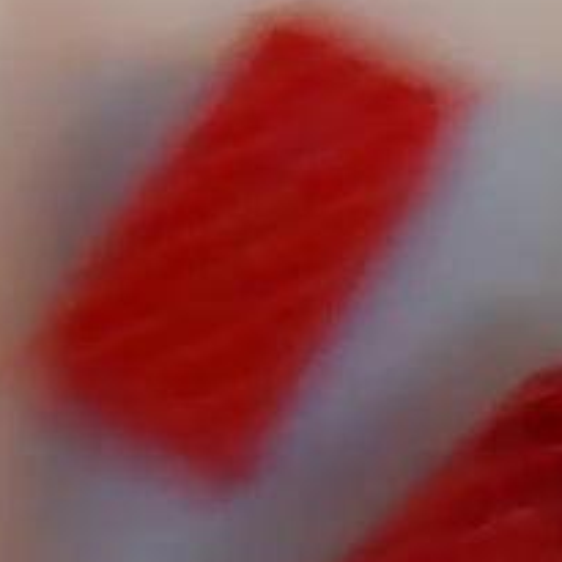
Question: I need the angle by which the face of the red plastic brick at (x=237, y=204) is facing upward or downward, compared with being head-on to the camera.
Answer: up by 24°

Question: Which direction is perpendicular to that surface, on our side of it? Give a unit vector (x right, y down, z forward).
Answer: [0.06, -0.37, -0.93]

